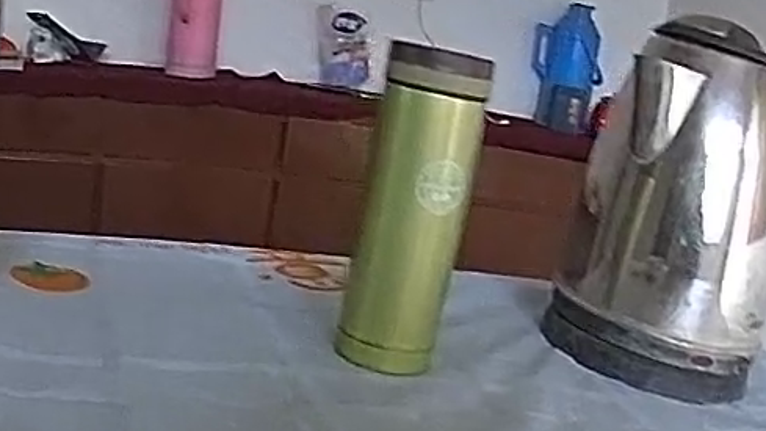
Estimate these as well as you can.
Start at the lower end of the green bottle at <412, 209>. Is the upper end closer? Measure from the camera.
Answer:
yes
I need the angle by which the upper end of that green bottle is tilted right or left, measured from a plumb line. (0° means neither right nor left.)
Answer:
left by 1 deg
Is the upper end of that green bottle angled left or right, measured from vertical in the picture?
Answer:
right
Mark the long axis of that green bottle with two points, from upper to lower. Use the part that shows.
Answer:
<436, 46> and <383, 372>
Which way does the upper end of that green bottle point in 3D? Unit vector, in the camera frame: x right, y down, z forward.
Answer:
[0.16, -0.97, -0.17]
